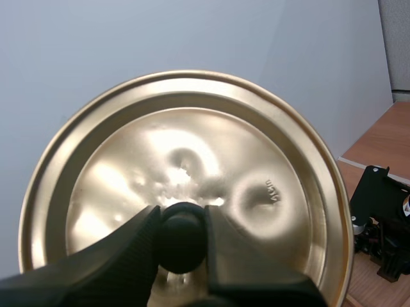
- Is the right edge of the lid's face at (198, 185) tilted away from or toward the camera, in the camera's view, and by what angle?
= Toward the camera by 4 deg.
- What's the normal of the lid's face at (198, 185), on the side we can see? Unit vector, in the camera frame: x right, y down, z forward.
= x=-0.05, y=-0.11, z=-0.99
